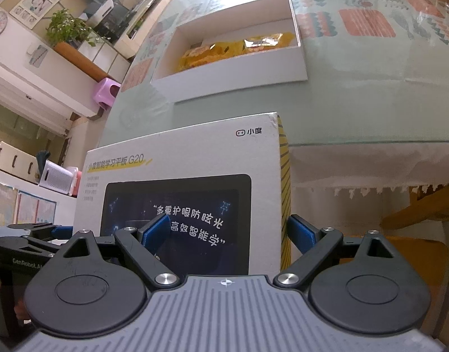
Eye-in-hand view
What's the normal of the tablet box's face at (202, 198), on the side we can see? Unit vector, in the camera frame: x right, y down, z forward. x=-0.38, y=-0.30, z=-0.88
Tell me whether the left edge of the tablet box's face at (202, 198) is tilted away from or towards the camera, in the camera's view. away
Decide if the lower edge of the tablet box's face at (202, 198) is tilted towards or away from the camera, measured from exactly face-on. towards
